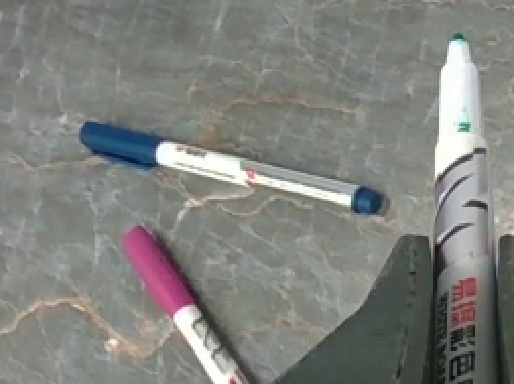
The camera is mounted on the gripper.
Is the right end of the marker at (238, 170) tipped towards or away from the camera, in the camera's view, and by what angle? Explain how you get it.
Ends: right (385, 202); left (79, 135)
Axis, left to right (right, down, forward): x=0.82, y=0.19, z=-0.54
Result: 35 deg towards
